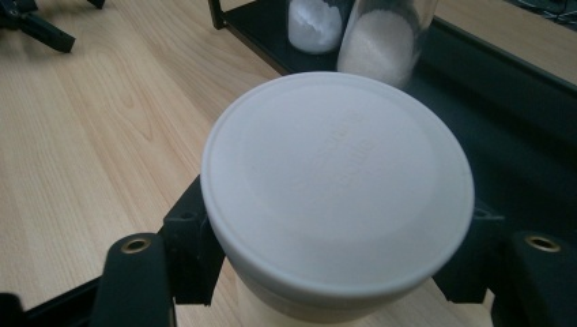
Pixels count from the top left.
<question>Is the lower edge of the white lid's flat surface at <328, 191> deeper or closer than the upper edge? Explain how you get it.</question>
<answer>Normal (right, down, forward): (0.04, -0.57, -0.82)
Result: closer</answer>
